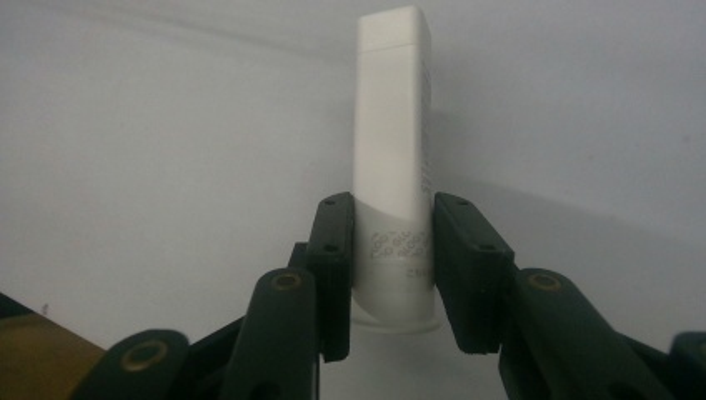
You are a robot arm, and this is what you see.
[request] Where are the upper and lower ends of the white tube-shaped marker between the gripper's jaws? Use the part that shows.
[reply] (393, 8) and (391, 332)
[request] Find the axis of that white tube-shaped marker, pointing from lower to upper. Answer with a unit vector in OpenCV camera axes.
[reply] x=0.01, y=-1.00, z=0.02
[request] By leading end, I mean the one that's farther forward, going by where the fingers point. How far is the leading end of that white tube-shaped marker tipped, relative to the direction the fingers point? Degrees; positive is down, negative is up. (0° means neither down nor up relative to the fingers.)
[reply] -71
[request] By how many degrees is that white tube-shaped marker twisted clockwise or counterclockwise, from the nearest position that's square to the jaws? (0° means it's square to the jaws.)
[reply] 0 degrees
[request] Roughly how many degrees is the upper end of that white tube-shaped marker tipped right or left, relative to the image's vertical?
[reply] 0 degrees
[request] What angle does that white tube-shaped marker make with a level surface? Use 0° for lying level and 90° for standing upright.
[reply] 4 degrees
